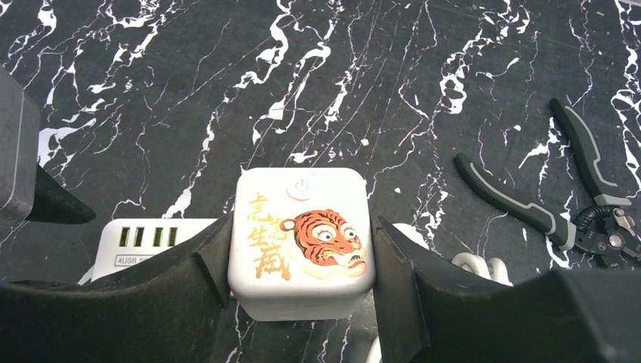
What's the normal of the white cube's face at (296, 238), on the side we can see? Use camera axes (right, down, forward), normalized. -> x=0.05, y=-0.51, z=-0.86
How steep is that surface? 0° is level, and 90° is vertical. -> 9°
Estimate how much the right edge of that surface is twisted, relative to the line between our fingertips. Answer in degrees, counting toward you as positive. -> -3
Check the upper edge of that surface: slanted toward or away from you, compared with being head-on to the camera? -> Away from me
